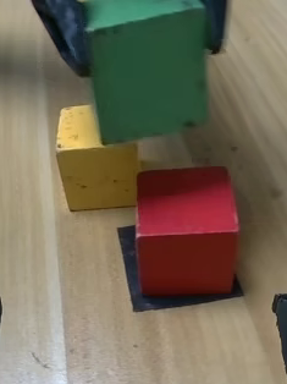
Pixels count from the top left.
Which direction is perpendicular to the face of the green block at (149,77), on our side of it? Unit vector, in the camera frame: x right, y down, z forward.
(0.19, 0.56, -0.81)
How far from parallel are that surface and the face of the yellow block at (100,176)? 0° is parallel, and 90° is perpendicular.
8 deg
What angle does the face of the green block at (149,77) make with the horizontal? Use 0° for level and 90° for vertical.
84 deg
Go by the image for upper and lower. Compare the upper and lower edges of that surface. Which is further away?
lower
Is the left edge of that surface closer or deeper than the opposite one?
closer
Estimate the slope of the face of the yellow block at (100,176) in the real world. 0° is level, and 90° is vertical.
88 deg
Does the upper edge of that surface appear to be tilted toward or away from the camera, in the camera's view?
toward
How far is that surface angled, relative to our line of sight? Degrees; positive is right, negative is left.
0
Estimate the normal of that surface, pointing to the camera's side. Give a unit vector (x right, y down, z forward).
(0.06, 0.62, -0.78)
